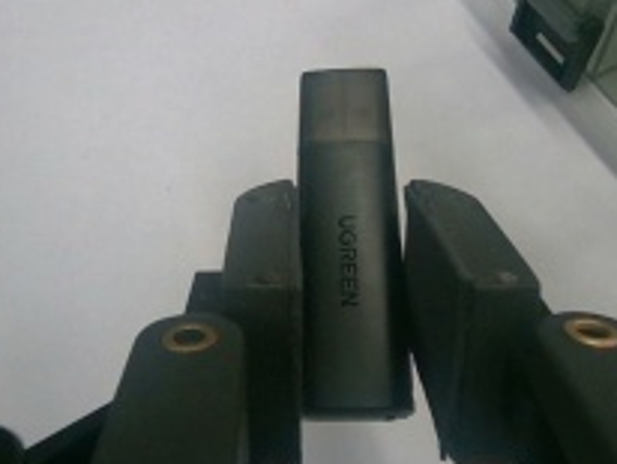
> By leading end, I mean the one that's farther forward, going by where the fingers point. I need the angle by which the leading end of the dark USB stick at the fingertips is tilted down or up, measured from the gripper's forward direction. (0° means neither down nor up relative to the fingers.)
46 deg up
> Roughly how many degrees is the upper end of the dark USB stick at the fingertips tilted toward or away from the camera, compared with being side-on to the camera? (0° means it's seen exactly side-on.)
28 deg away
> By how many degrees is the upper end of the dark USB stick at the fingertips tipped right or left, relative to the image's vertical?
2 deg left
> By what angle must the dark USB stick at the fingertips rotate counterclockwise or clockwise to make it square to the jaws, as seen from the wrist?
0 deg
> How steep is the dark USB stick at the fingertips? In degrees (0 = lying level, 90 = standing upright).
0 deg
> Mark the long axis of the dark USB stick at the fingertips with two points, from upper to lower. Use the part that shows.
(345, 71) and (356, 418)
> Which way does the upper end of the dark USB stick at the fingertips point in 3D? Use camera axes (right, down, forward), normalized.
x=0.00, y=-0.89, z=0.46
